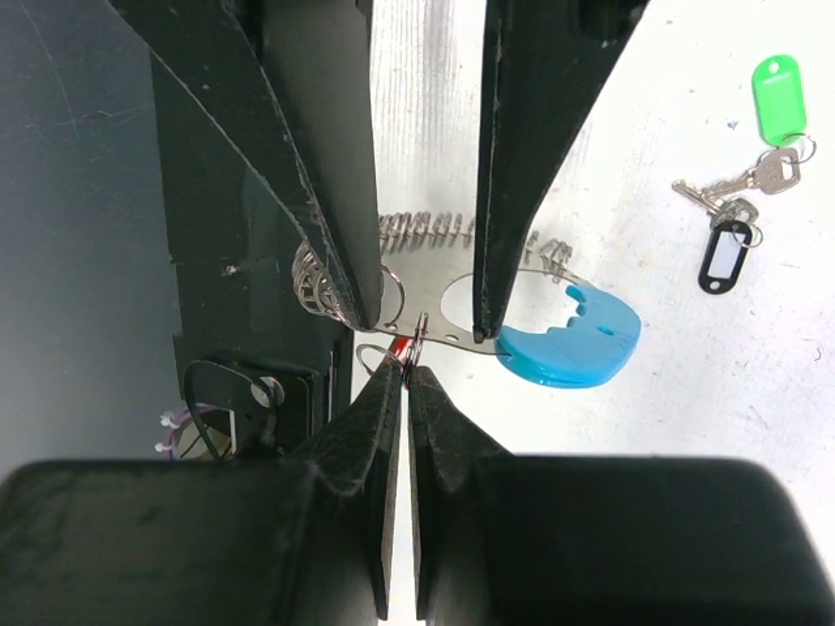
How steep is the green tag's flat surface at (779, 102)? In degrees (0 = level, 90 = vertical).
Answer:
2 degrees.
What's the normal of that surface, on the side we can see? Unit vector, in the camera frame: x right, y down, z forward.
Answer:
x=-0.23, y=0.34, z=-0.91
